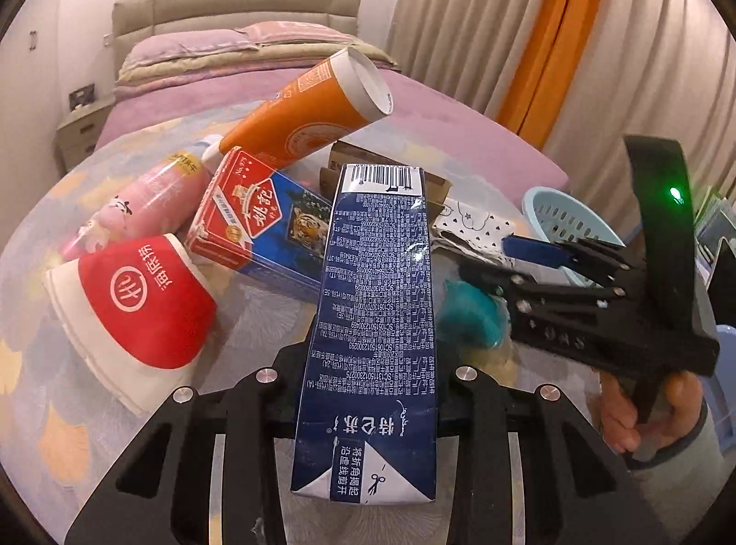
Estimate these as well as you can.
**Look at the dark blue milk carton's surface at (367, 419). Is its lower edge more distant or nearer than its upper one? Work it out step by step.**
Normal (right, down, forward): [0.01, -0.66, -0.75]
Result: Nearer

